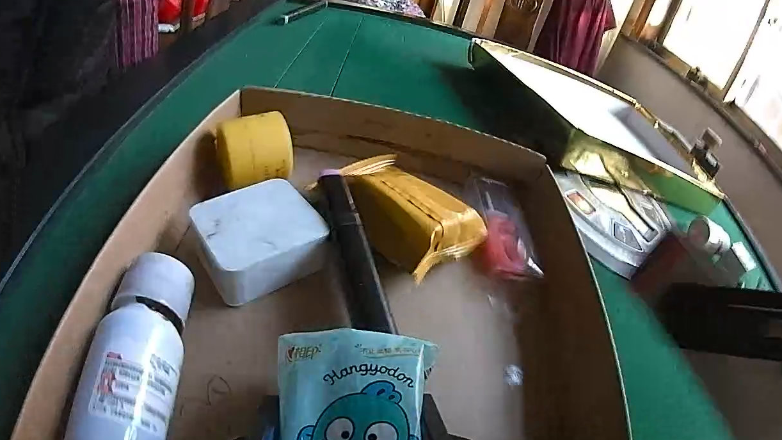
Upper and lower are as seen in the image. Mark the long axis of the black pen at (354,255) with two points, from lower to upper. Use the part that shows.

(379,339) and (328,172)

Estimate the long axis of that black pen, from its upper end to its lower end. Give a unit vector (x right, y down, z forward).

x=0.29, y=0.73, z=-0.62

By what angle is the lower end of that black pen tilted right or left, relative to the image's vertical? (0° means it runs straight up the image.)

17 deg right

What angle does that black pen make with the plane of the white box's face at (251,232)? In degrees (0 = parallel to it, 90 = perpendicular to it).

4 deg

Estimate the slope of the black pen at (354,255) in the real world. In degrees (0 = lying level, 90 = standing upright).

3 deg

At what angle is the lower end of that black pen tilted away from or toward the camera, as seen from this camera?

37 deg toward the camera

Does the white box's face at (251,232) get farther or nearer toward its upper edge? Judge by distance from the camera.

farther

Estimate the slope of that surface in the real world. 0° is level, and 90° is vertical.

2 deg

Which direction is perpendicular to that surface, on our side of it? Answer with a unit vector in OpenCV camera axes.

x=0.21, y=-0.73, z=-0.65

